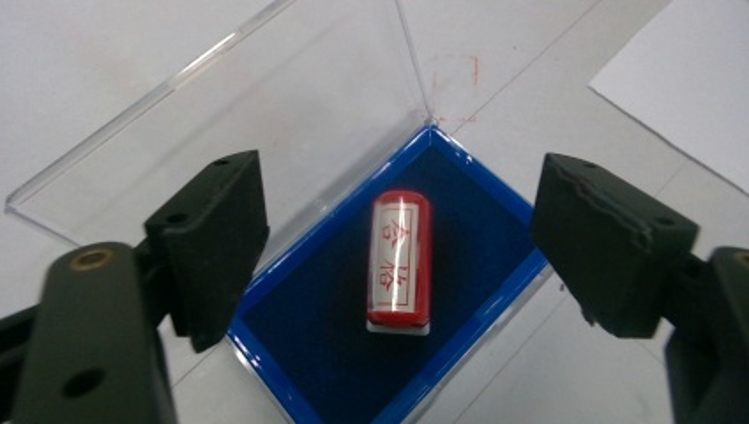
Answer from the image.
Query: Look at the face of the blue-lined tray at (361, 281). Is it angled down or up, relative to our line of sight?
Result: up
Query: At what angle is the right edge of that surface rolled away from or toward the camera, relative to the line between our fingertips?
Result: toward by 4 degrees
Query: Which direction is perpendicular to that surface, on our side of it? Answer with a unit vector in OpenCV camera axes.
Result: [-0.07, -0.33, -0.94]
